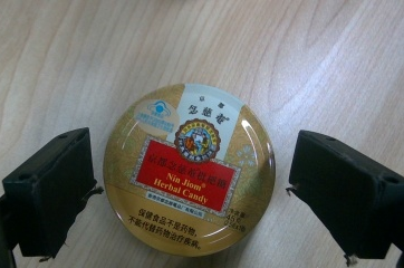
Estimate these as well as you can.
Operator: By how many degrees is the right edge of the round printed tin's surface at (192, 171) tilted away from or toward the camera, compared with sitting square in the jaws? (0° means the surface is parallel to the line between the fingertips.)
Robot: Toward by 2°.
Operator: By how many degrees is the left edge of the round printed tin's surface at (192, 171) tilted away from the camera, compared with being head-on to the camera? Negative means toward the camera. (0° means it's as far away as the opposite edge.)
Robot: -3
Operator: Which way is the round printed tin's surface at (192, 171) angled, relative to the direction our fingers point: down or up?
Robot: Up.
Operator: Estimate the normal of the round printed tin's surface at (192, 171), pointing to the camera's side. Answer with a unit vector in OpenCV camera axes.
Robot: [0.10, -0.06, -0.99]
